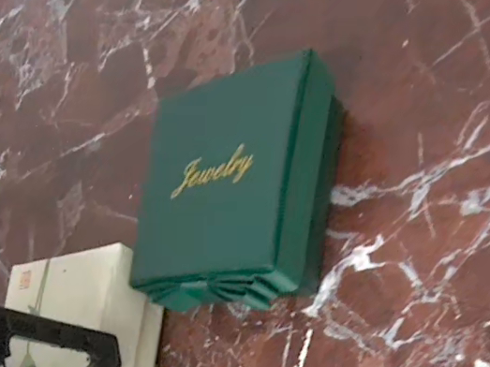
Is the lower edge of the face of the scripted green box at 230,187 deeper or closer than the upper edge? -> closer
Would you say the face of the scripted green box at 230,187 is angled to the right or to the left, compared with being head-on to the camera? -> to the left
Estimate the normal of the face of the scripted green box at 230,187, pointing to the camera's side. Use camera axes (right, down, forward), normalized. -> [-0.62, -0.46, -0.63]
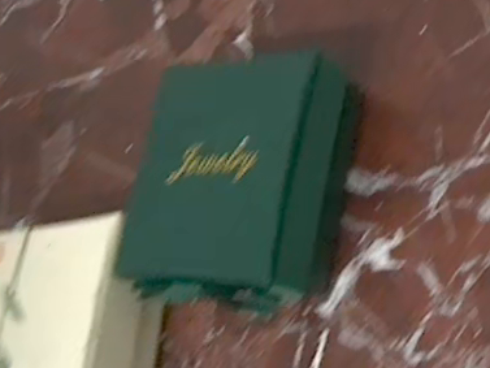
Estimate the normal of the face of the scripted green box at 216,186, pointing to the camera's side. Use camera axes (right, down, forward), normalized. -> [-0.68, -0.30, -0.67]
